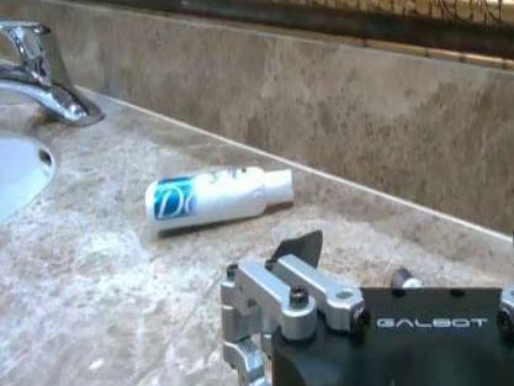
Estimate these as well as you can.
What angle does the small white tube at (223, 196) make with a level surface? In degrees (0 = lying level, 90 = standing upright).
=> 49°.
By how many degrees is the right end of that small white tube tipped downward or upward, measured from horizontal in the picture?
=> 9° up.
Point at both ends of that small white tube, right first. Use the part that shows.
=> (292, 186) and (145, 209)
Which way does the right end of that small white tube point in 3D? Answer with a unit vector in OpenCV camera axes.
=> [0.99, -0.10, -0.03]
